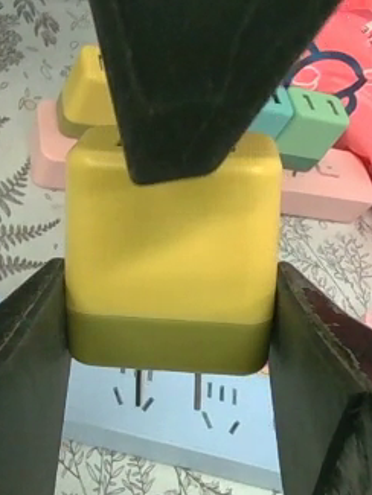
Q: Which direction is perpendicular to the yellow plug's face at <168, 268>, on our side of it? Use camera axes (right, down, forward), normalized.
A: [-0.01, 0.34, -0.94]
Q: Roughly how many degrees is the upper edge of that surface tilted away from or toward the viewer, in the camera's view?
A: Toward the viewer by 22 deg
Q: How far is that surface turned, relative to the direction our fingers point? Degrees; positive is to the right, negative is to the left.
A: -1
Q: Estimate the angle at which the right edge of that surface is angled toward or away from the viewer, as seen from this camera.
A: Toward the viewer by 2 deg
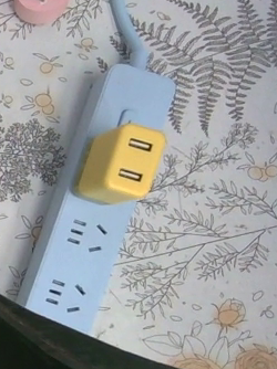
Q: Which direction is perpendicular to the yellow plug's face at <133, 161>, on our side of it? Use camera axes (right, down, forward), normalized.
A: [0.49, -0.10, -0.86]
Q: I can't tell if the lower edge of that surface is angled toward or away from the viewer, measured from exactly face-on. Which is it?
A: Toward the viewer
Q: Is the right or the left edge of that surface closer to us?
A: The left edge
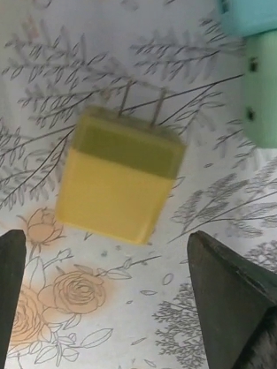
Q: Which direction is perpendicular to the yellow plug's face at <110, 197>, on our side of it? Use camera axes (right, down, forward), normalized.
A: [0.02, 0.44, -0.90]
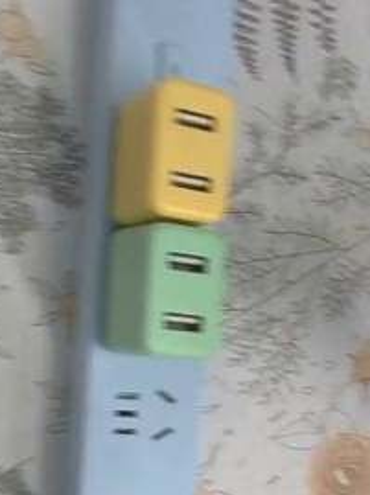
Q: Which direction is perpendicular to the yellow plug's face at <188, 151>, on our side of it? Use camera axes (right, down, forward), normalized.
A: [0.38, -0.08, -0.92]
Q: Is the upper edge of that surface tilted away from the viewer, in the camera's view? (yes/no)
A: Yes
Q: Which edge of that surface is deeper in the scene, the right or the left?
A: The right edge
